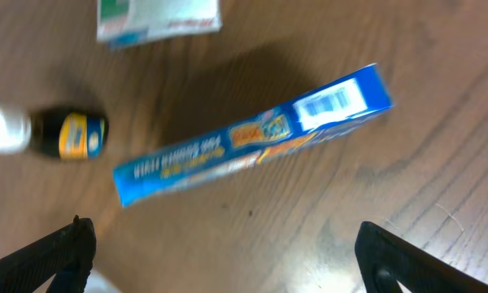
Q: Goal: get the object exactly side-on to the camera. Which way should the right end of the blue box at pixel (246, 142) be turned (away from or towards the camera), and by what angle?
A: turn it 3 deg away from the camera
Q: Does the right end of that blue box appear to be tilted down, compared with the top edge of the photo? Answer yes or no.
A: no
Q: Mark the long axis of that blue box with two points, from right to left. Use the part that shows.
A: (387, 92) and (116, 189)
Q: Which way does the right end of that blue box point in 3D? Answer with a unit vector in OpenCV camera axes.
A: x=0.94, y=-0.34, z=-0.05
